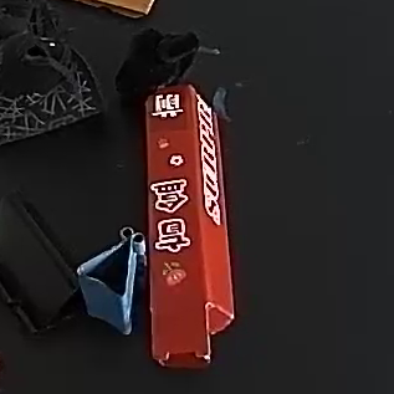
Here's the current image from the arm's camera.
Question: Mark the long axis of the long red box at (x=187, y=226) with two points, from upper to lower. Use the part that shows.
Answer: (x=179, y=84) and (x=194, y=368)

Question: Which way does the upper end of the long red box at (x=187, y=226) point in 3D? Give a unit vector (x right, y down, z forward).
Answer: (-0.06, -0.87, 0.48)

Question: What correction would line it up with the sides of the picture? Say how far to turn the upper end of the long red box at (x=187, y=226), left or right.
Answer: turn it right by 3°

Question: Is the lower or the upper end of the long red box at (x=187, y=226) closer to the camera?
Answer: lower

